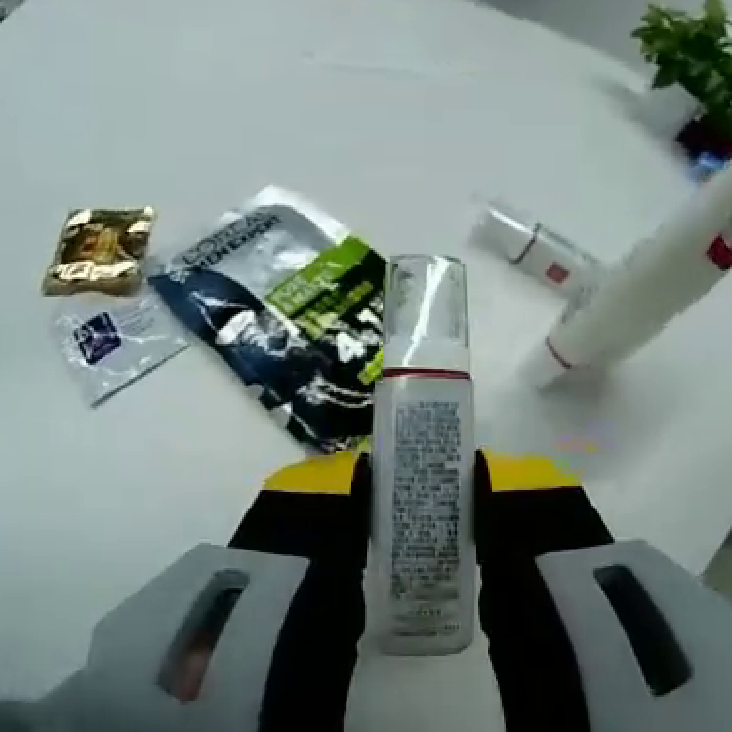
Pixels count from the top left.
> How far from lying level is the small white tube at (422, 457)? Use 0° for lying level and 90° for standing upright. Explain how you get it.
Ends: upper (421, 256); lower (421, 653)
Axis, lower to upper (right, down, forward): (0.05, -0.94, 0.34)
Up: (0.25, -0.42, -0.87)
Result: 7°
